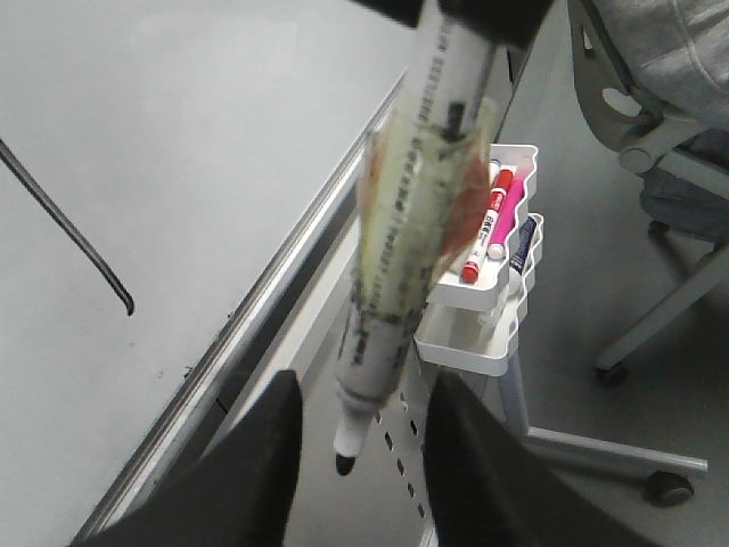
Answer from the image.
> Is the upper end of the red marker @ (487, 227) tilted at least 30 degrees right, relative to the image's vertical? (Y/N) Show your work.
Ends: upper (508, 169); lower (467, 283)
Result: N
